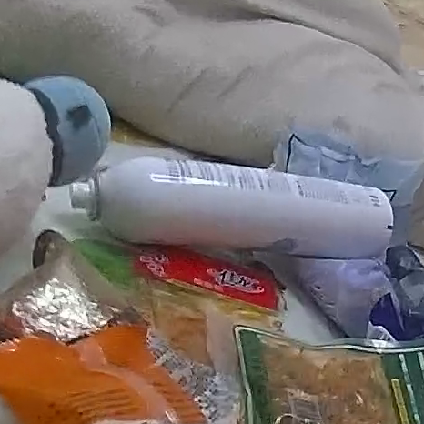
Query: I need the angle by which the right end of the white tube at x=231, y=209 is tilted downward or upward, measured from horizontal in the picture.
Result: Down by 5°.
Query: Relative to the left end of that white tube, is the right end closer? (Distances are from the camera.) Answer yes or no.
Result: No.
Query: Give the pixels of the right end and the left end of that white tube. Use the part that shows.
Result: x=392, y=226 and x=70, y=200
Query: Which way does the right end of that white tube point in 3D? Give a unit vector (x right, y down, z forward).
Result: (0.94, 0.07, 0.35)
